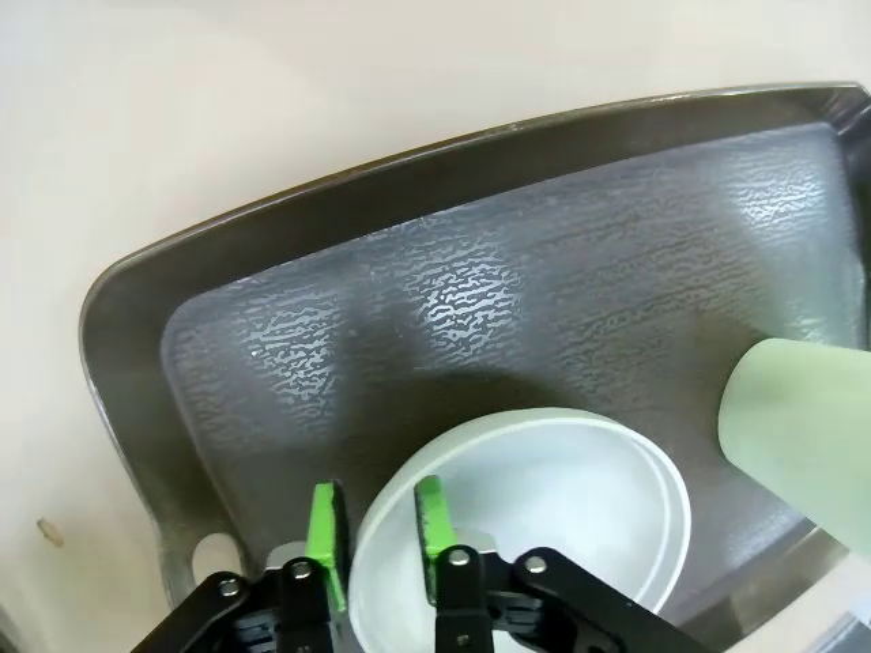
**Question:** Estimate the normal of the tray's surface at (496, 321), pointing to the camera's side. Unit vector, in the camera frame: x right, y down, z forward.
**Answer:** x=0.17, y=0.15, z=-0.98

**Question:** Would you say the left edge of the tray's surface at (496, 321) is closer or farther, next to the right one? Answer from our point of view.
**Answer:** closer

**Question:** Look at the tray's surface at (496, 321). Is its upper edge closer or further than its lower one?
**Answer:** closer

